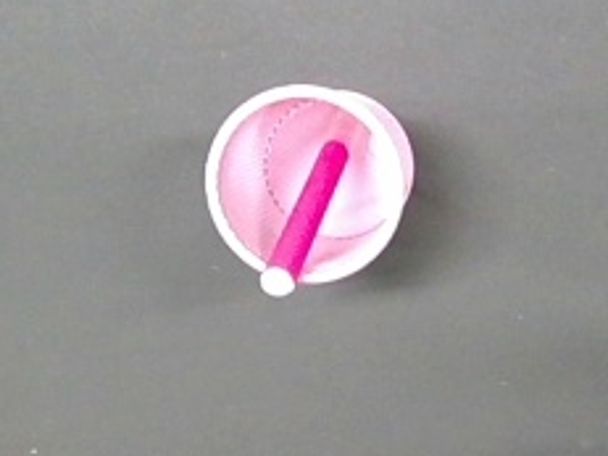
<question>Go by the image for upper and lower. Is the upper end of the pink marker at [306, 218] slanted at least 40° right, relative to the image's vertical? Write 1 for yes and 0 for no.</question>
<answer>0</answer>
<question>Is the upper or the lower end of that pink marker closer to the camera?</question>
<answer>Lower</answer>
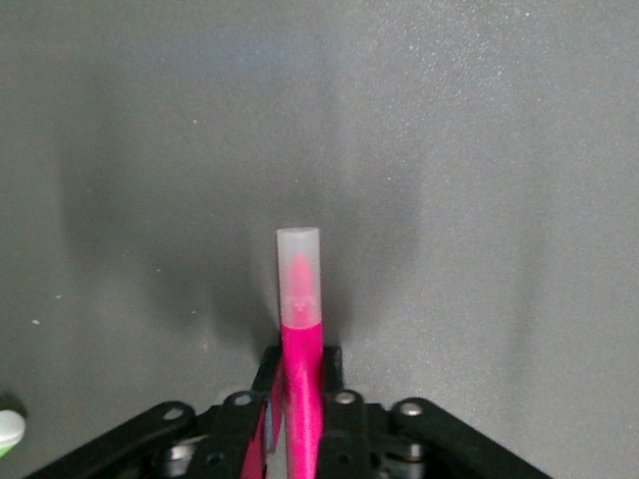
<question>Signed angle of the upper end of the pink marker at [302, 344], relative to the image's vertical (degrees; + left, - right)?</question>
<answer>2</answer>
